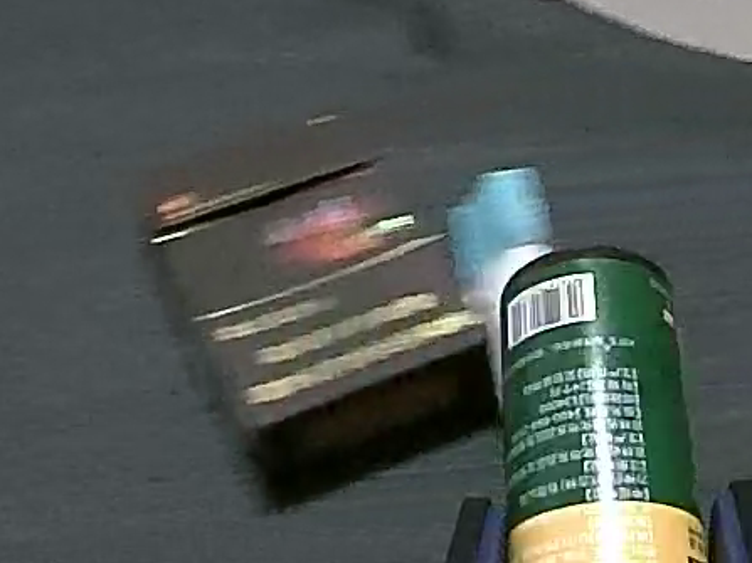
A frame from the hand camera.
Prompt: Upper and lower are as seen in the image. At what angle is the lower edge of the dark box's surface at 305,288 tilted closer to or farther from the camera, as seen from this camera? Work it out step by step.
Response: Normal (right, down, forward): [-0.06, -0.74, -0.67]
Result: 48° closer

